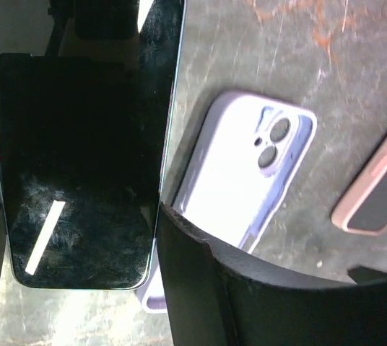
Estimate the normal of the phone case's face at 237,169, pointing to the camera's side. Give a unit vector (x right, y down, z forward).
(0.57, 0.47, -0.68)
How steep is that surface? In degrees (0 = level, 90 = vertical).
2°
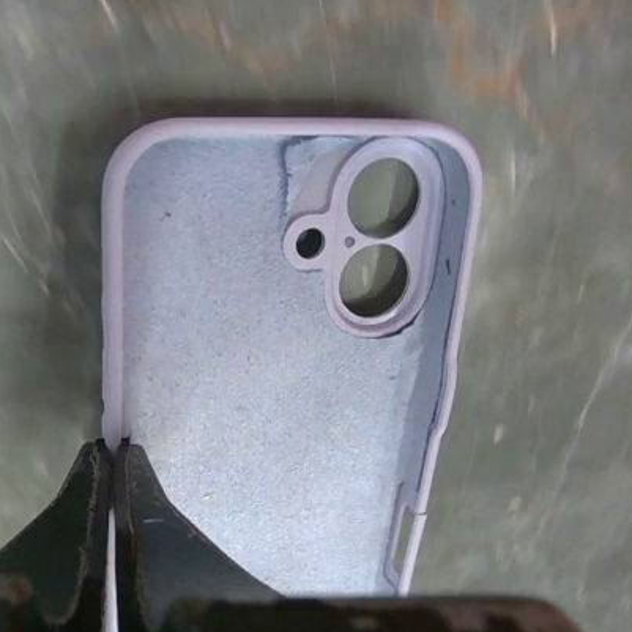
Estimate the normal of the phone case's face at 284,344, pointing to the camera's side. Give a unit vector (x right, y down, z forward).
(0.38, 0.30, -0.88)
